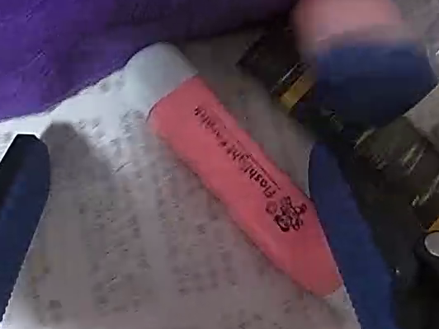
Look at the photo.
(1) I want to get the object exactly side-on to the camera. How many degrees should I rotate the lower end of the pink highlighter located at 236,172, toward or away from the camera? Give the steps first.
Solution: Ends: lower 336,289; upper 137,53
Axis, upper to lower (right, down, forward): (0.63, 0.77, 0.07)
Result: turn it 7° toward the camera
